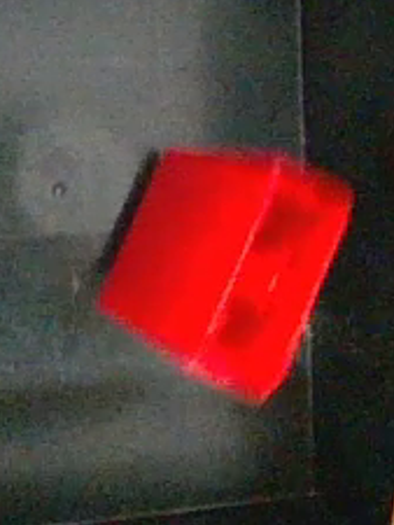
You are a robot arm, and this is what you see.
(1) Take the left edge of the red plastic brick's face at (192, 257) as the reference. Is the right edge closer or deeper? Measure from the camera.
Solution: closer
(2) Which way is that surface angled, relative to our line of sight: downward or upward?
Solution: upward
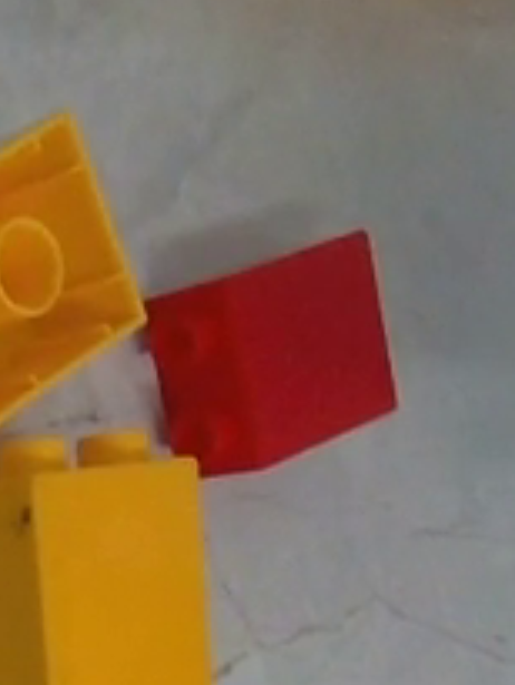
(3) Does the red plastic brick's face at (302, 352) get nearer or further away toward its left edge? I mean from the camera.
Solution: nearer
